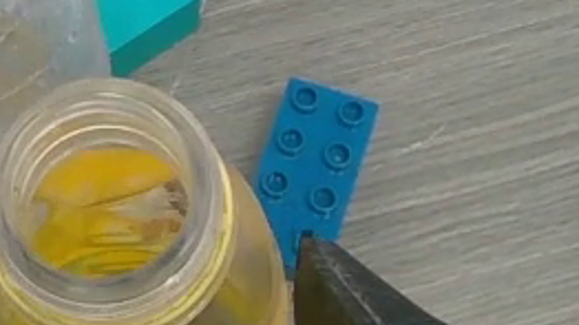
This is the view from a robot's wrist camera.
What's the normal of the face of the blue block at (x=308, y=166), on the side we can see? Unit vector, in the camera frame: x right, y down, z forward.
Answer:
x=0.06, y=-0.37, z=-0.93
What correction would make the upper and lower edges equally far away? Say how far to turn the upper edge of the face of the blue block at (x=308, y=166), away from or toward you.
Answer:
turn it 22 degrees toward me
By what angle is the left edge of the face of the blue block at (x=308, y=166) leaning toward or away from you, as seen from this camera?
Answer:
5 degrees toward
